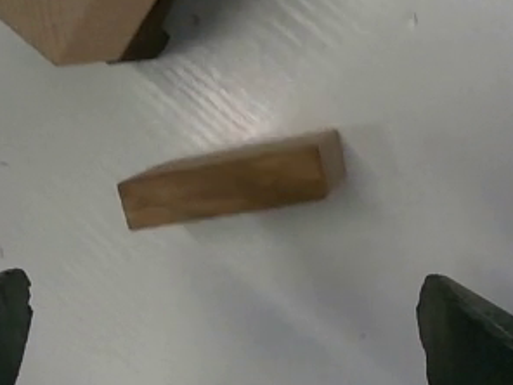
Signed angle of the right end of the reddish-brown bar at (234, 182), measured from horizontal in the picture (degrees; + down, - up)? -11
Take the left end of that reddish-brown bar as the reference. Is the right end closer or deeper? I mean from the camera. closer
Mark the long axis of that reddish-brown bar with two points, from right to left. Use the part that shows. (347, 160) and (121, 205)
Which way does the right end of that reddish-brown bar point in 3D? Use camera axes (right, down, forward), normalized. x=0.94, y=-0.18, z=-0.28
